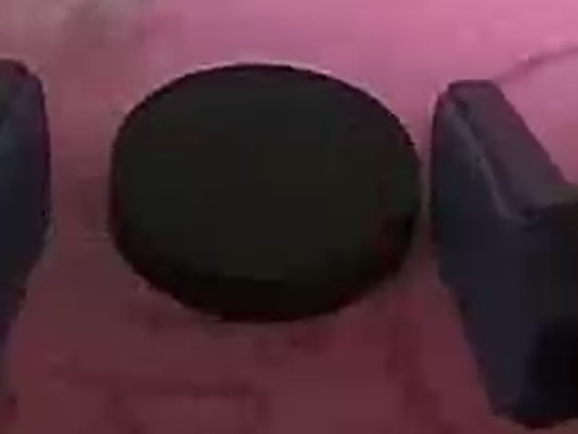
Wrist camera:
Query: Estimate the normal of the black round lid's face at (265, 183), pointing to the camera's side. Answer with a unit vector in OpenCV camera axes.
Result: [0.04, -0.68, -0.73]
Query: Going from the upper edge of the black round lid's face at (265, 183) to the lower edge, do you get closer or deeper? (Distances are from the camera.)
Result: closer
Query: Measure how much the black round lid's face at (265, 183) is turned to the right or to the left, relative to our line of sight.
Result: 3° to the right
